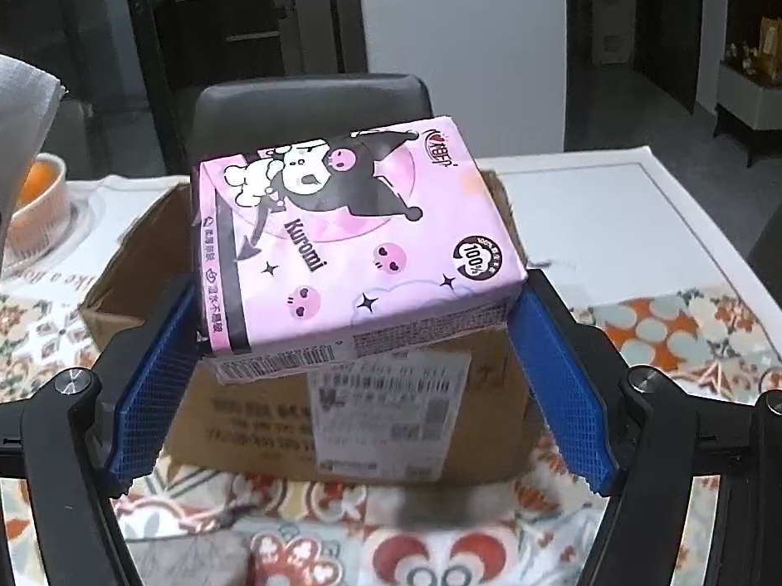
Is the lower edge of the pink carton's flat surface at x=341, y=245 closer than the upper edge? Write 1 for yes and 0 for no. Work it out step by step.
Normal (right, down, forward): x=0.01, y=-0.34, z=-0.94
Result: 1
